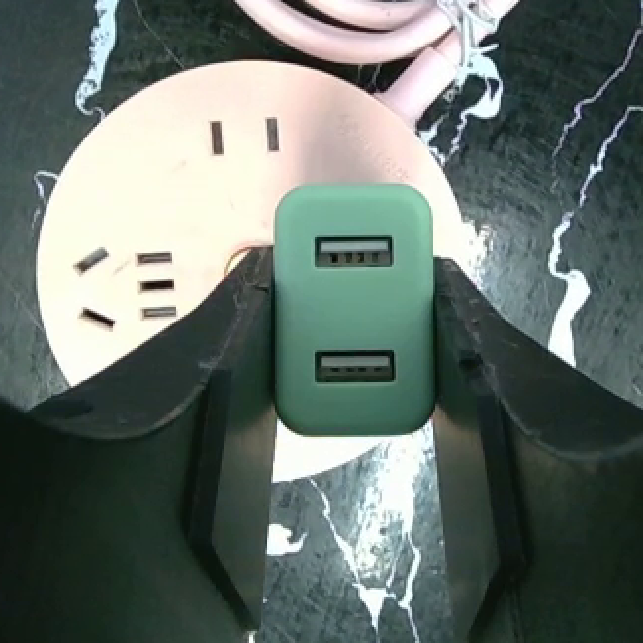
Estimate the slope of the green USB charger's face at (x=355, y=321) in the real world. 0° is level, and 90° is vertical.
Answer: 11°
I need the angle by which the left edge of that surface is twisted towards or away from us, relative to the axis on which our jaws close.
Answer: 3° away from us
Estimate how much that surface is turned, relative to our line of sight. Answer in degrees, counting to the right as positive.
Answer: -3
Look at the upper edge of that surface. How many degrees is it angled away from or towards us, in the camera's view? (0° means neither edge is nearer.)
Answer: 7° towards us
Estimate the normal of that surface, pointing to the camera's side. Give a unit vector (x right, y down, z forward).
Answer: x=-0.10, y=0.11, z=-0.99
